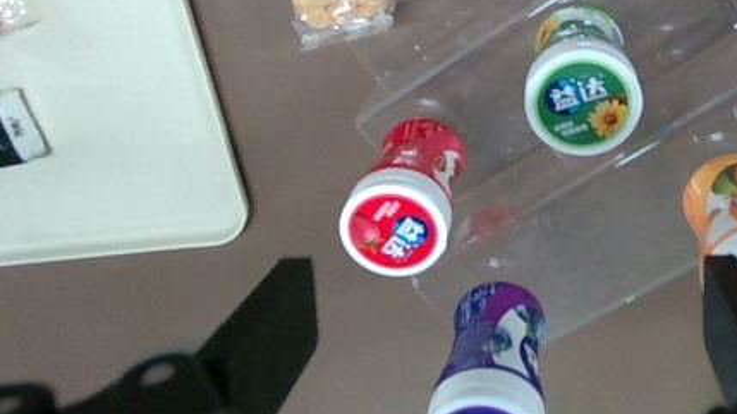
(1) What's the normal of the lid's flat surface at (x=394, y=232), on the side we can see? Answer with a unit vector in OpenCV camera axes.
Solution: (-0.25, 0.56, -0.79)
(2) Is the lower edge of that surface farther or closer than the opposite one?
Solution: Farther.
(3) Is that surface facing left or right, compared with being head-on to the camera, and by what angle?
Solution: Left by 16 deg.
